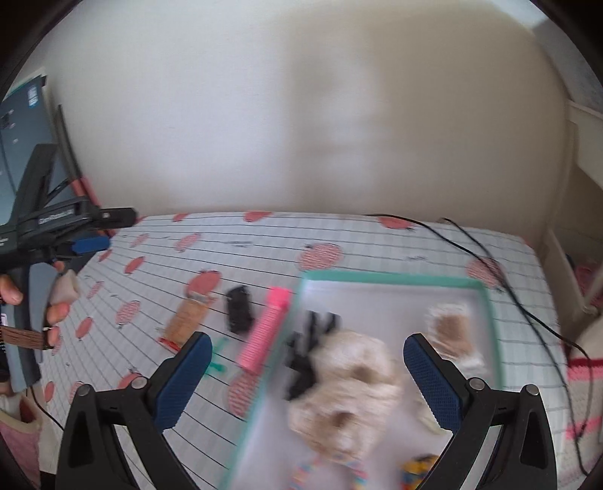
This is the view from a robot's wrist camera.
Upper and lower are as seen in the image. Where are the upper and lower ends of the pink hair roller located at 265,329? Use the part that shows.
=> 285,288 and 245,370
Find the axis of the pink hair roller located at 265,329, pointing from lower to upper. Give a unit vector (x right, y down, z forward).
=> x=0.34, y=-0.66, z=0.67
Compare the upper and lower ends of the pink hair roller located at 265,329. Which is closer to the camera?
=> the lower end
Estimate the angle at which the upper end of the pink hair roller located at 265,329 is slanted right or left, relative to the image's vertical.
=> 26° right
